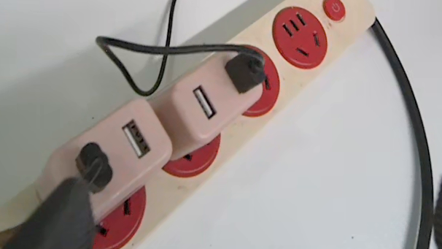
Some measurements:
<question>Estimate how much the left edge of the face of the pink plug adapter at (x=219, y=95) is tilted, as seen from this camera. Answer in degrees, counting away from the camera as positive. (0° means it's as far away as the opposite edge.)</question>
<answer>-23</answer>
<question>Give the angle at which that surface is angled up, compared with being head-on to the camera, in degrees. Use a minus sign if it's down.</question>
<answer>12</answer>
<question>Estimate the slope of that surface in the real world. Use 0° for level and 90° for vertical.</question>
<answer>7 degrees</answer>
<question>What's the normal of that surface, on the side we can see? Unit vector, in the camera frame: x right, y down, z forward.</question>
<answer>[0.39, -0.15, -0.91]</answer>
